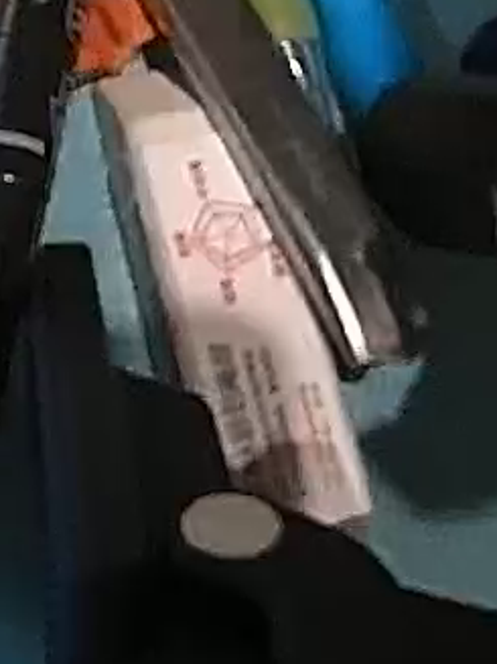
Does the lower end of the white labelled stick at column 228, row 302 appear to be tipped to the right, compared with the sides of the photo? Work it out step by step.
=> Ends: lower column 330, row 534; upper column 123, row 70
Result: yes
